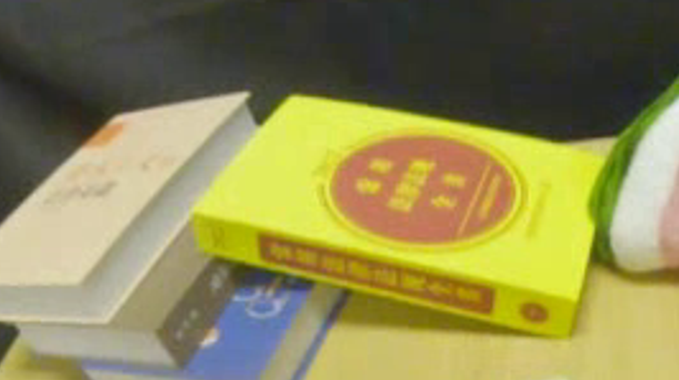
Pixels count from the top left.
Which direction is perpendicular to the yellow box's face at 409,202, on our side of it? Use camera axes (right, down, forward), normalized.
x=-0.03, y=-0.75, z=-0.66
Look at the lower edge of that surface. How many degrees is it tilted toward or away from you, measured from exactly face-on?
48 degrees toward
